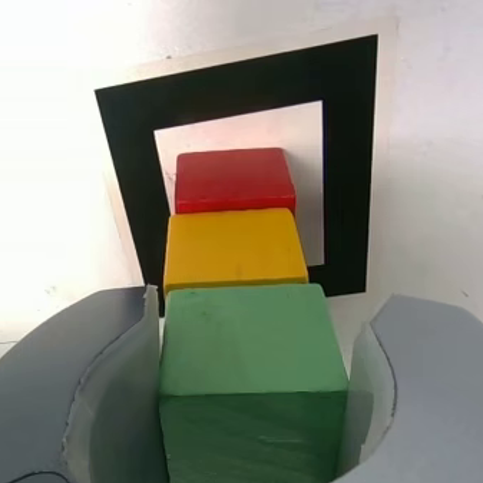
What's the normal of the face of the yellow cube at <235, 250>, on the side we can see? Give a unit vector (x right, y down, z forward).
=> [0.00, -0.89, -0.46]
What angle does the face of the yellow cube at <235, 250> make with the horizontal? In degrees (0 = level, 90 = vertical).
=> 86 deg
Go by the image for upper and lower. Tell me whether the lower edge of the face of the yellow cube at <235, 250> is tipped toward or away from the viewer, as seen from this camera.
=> Toward
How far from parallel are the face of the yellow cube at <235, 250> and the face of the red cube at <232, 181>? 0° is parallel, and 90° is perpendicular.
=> 5 deg
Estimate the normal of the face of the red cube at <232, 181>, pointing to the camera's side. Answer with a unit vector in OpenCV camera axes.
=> [0.01, -0.85, -0.53]
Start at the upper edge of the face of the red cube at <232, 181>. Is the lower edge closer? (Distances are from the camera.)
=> Yes
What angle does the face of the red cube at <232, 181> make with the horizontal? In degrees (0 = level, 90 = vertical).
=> 89 deg
